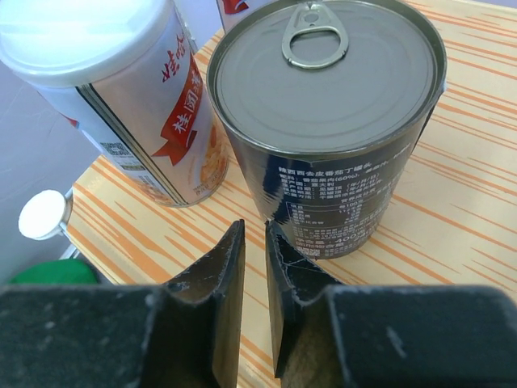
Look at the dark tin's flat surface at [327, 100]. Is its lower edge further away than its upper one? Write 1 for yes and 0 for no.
0
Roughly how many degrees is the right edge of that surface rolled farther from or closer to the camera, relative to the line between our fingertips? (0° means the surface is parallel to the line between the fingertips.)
closer to the camera by 10 degrees
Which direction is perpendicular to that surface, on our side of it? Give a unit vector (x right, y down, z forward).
x=-0.17, y=-0.42, z=-0.89
